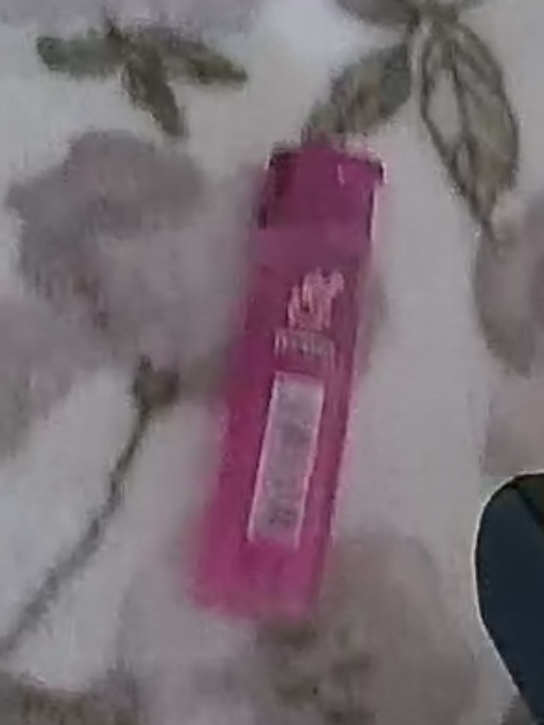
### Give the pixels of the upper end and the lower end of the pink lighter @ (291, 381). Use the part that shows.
(326, 144) and (248, 617)

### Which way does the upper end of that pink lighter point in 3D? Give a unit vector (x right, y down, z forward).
x=0.16, y=-0.97, z=0.20

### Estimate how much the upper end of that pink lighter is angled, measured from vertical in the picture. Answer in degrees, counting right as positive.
9

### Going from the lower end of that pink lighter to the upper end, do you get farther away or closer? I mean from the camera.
farther away

